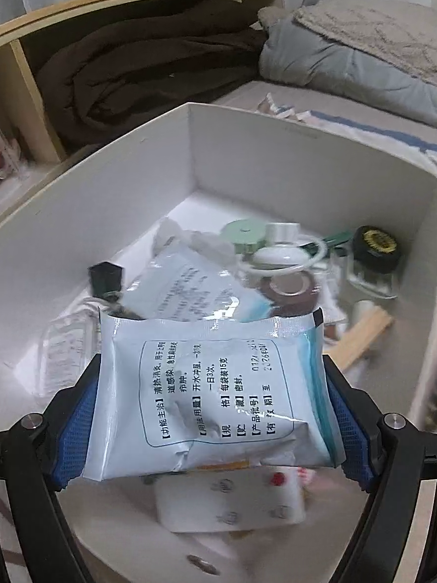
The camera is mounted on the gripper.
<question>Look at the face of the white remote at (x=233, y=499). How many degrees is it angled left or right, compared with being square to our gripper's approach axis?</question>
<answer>left by 16 degrees</answer>
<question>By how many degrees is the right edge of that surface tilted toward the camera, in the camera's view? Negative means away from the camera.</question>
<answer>9</answer>
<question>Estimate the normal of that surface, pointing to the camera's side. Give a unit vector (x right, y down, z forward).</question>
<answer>x=-0.20, y=-0.36, z=-0.91</answer>
